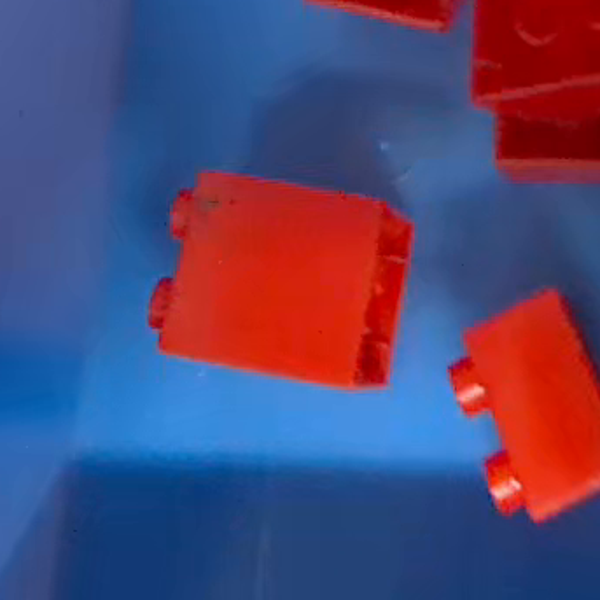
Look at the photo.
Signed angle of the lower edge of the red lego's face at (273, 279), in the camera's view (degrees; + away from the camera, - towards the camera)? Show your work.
Normal (right, down, forward): (-0.25, -0.06, -0.97)
Result: -4
